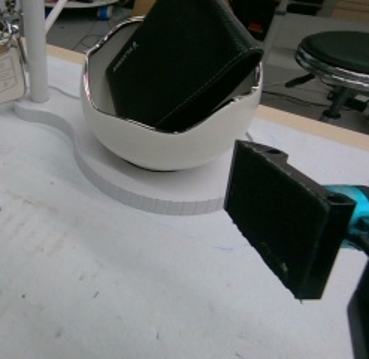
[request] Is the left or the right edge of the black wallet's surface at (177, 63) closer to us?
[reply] right
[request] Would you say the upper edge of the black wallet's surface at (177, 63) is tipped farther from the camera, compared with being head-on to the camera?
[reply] yes
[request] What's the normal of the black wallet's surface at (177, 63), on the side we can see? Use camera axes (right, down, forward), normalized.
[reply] [-0.63, -0.18, -0.76]
